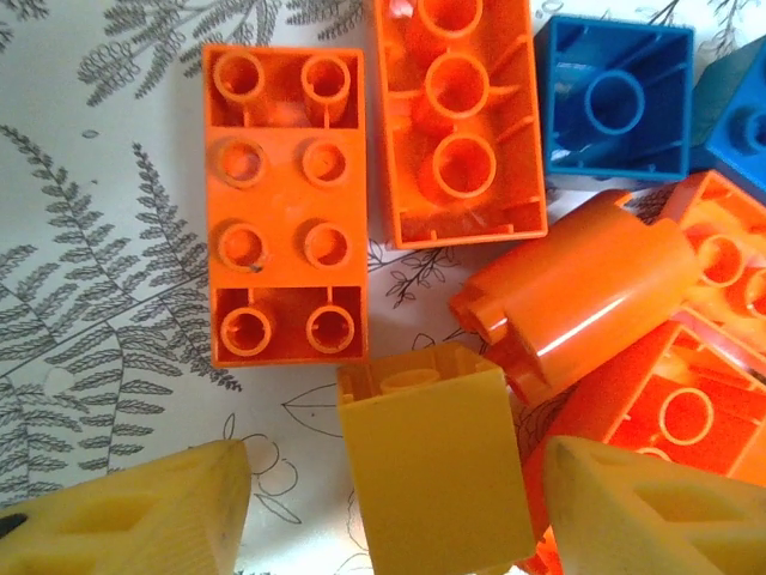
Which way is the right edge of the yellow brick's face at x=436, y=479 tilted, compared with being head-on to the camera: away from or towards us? away
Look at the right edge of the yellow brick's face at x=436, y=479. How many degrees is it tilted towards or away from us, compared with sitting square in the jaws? 8° away
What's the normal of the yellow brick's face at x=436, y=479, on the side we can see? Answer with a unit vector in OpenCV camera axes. (0.11, 0.03, -0.99)
